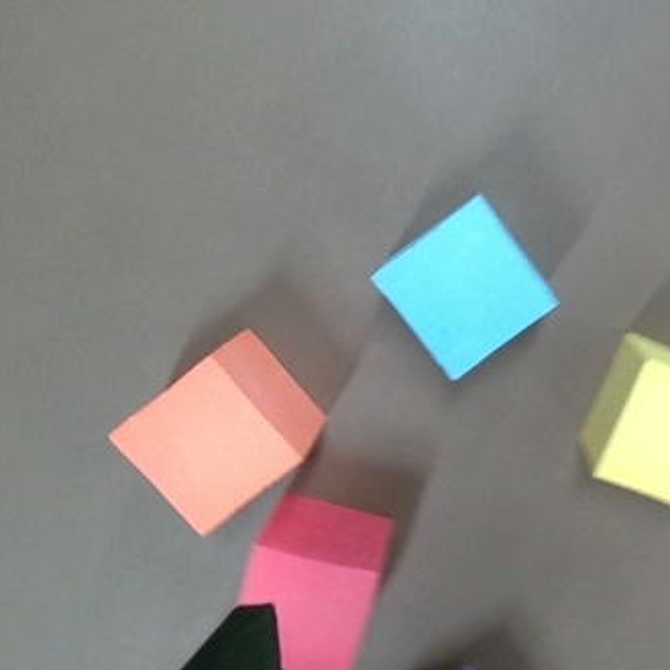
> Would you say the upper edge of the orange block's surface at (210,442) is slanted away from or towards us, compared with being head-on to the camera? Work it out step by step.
Normal (right, down, forward): [-0.15, 0.21, -0.97]
Result: Towards
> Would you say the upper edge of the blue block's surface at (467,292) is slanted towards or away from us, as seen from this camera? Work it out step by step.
Normal (right, down, forward): [-0.18, 0.25, -0.95]
Result: Towards
